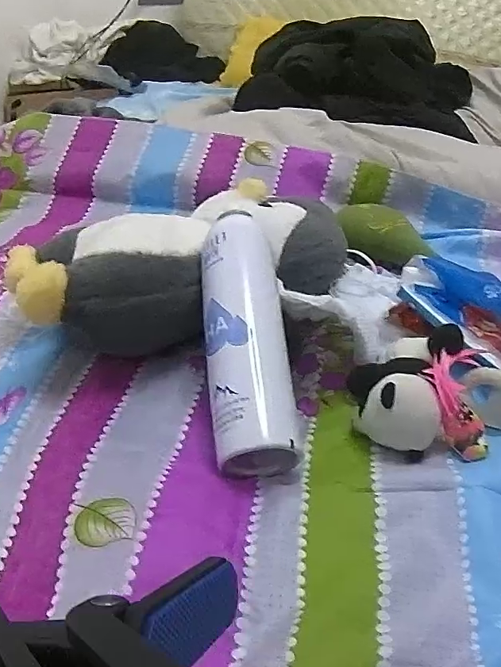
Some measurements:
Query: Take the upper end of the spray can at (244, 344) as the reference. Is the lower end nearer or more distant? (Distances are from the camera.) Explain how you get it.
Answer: Ends: lower (263, 477); upper (231, 211)
Axis, upper to lower (right, down, forward): (0.11, 0.83, -0.55)
Result: Nearer
